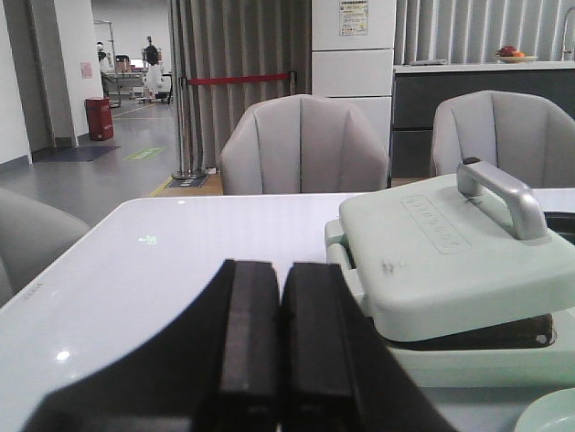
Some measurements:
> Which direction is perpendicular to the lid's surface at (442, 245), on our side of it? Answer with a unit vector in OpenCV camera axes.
(-0.27, -0.89, -0.37)
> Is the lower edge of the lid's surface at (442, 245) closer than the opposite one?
Yes.
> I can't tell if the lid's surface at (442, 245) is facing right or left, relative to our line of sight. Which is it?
Left.
